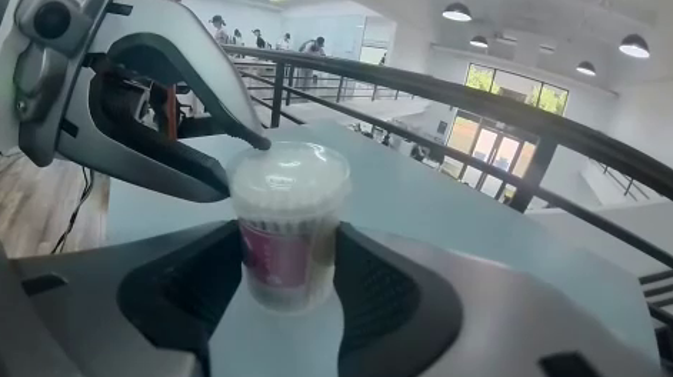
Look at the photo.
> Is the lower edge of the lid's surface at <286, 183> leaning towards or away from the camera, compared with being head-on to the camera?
towards
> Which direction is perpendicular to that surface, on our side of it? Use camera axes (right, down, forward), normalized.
(0.02, -0.79, -0.61)
